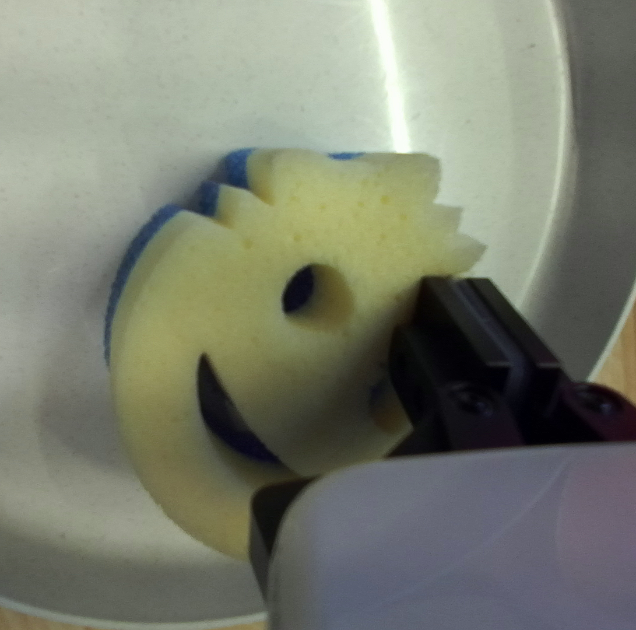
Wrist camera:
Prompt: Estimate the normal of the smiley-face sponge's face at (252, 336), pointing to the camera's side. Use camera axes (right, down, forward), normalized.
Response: [0.34, 0.23, -0.91]

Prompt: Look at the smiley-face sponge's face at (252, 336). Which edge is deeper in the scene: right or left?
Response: right

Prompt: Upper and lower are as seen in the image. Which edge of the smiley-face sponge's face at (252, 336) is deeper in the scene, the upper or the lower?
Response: lower

